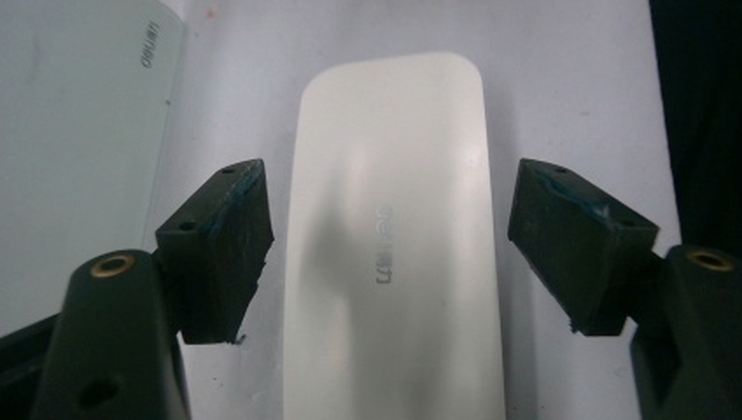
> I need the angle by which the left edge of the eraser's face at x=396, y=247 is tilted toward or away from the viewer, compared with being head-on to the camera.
8 degrees away from the viewer
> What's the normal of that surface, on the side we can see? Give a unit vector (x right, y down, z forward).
x=-0.21, y=-0.22, z=-0.95
